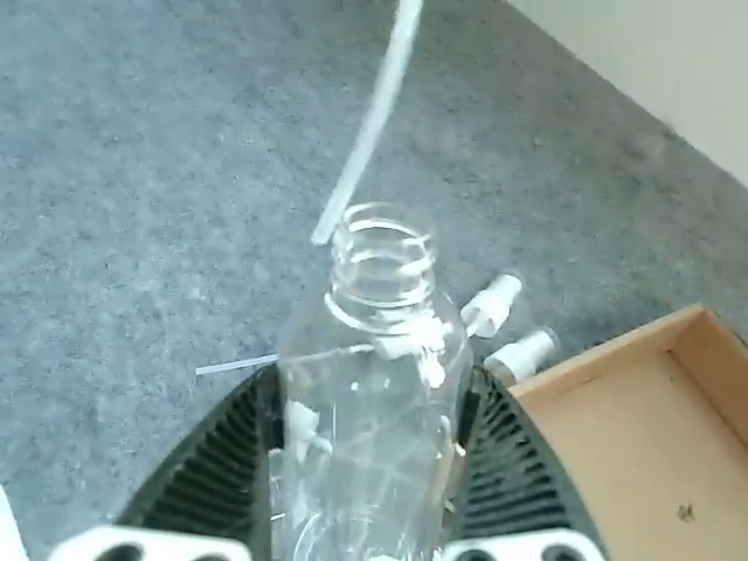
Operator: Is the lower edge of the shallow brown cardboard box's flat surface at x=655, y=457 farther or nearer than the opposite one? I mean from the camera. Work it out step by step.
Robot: Normal (right, down, forward): (0.12, -0.54, -0.83)
Result: nearer
